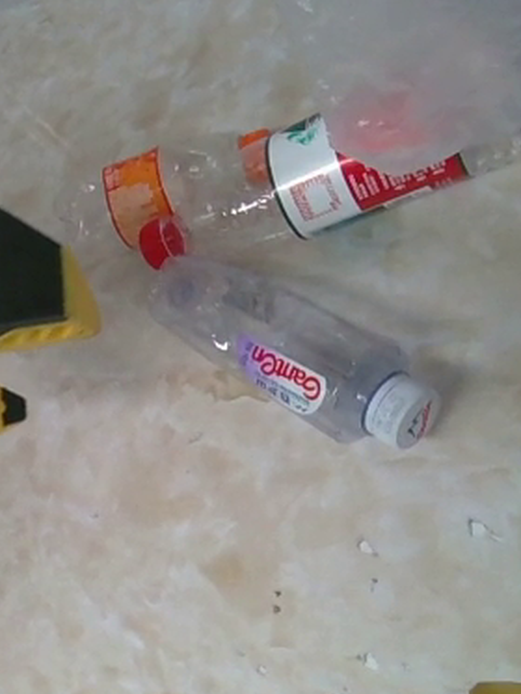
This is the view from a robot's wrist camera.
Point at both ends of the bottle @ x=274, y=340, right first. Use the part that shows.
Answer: x=426, y=433 and x=128, y=252
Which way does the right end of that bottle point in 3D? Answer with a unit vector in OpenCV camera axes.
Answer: [0.63, 0.40, -0.67]
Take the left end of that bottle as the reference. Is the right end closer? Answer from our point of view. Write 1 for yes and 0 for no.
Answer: 1
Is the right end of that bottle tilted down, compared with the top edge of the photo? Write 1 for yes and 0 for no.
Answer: 1
